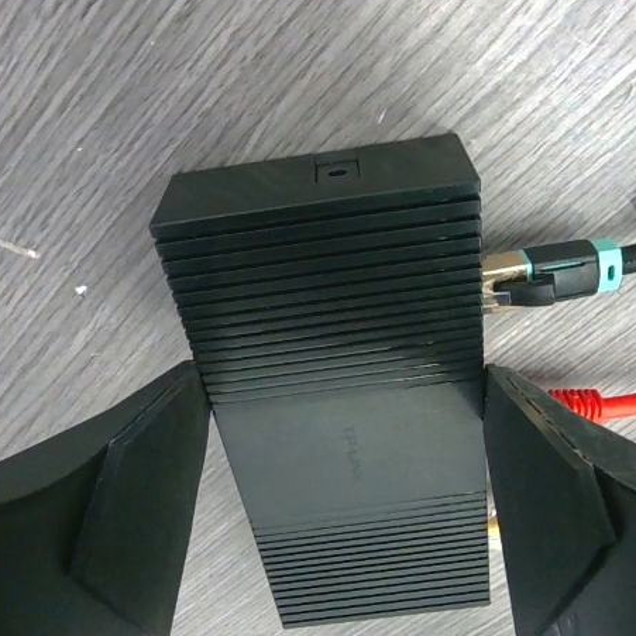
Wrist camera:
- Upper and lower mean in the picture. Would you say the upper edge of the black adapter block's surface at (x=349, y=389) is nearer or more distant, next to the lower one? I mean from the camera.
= Nearer
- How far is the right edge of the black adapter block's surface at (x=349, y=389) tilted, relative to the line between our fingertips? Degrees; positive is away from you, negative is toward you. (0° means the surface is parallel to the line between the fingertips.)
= 1
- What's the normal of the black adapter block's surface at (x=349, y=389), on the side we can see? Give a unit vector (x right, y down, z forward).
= x=-0.02, y=0.53, z=-0.85
